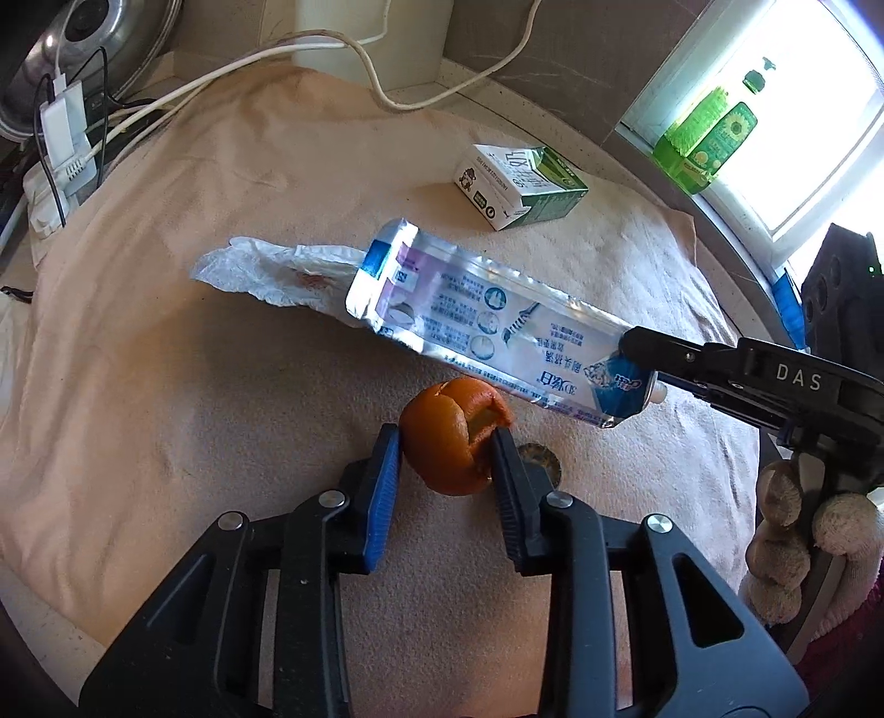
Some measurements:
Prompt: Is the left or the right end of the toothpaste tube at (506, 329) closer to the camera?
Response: Left

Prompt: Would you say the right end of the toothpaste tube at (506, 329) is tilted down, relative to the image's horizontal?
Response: Yes

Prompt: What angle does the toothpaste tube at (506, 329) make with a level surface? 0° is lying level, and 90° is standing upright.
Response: 0 degrees

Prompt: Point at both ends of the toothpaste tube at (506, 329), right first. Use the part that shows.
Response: (646, 403) and (362, 261)

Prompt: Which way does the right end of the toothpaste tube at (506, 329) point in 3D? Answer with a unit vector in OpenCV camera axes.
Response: (0.90, 0.41, 0.17)

